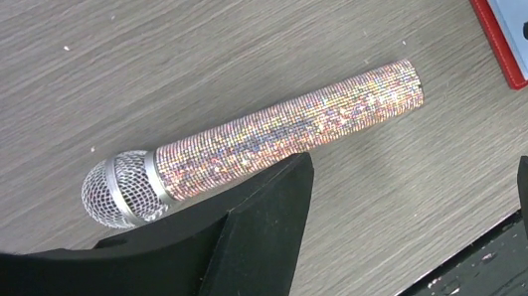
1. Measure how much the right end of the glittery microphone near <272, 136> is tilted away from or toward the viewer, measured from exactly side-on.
Toward the viewer by 5 degrees.
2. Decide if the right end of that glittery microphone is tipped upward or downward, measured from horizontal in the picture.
Upward.
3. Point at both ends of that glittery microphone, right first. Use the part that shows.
<418, 78> and <86, 208>
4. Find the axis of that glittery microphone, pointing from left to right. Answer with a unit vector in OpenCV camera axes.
x=0.92, y=-0.37, z=-0.11
